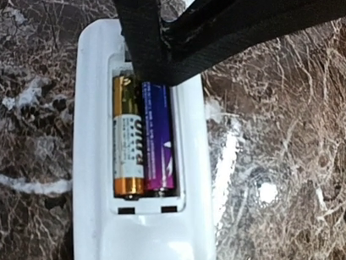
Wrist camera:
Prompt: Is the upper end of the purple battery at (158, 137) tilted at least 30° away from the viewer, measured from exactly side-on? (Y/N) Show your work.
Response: Ends: upper (156, 81); lower (161, 192)
Axis, lower to upper (right, down, forward): (-0.06, -0.96, 0.27)
Result: N

